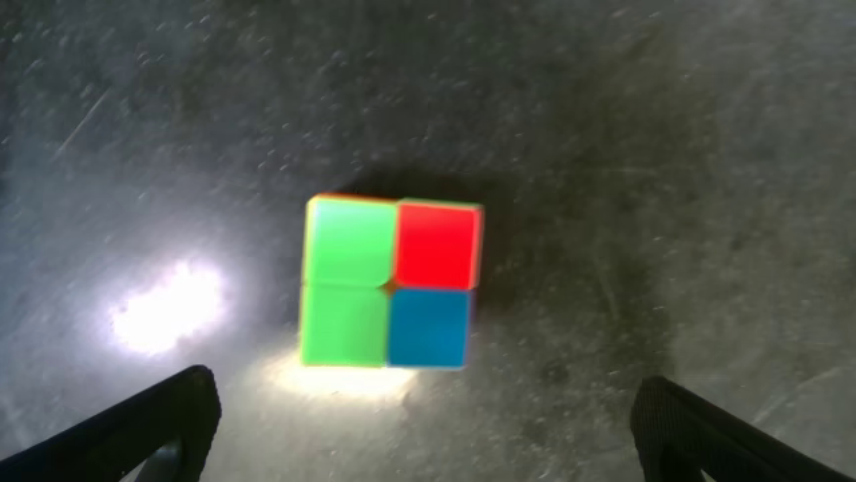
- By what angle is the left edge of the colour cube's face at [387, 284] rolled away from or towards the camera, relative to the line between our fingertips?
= 8° towards the camera.
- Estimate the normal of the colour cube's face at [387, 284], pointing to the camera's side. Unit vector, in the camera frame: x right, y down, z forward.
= (0.13, 0.05, -0.99)
